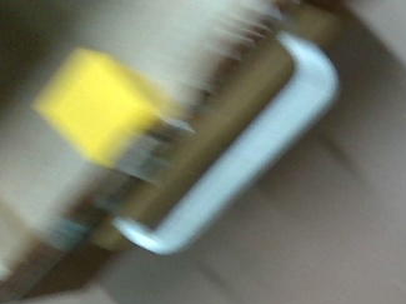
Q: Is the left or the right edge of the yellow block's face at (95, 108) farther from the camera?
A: Left
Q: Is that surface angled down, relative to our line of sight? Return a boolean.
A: False
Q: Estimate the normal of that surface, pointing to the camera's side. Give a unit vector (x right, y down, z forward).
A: (-0.48, -0.15, -0.87)
